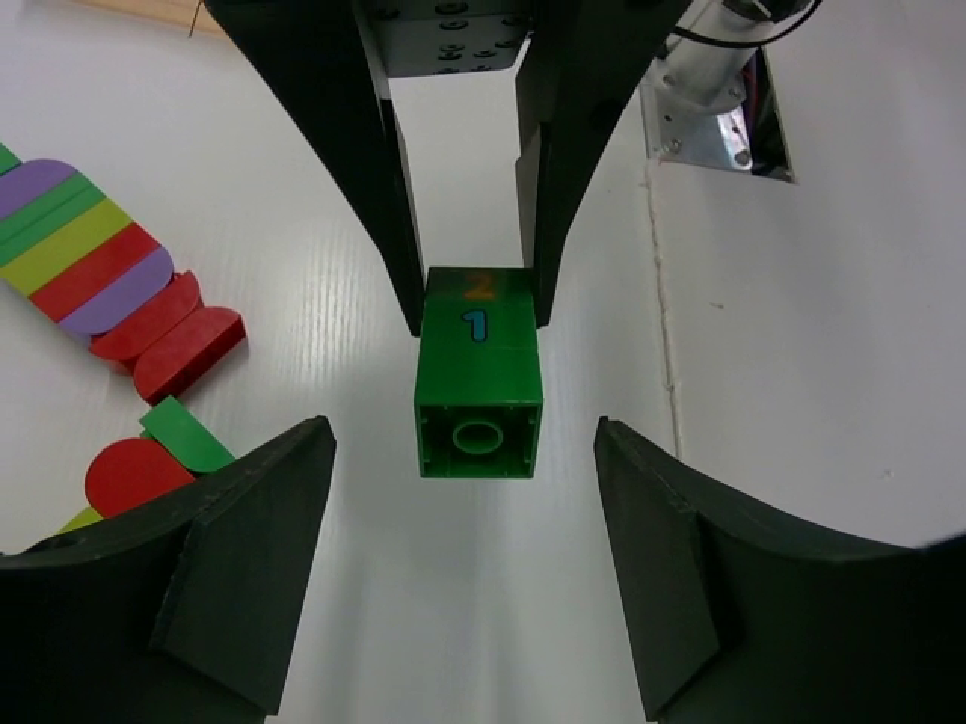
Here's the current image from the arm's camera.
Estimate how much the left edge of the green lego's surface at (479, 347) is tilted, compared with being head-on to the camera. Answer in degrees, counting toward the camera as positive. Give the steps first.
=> Normal (right, down, forward): [0.02, -0.73, -0.68]
Result: 1
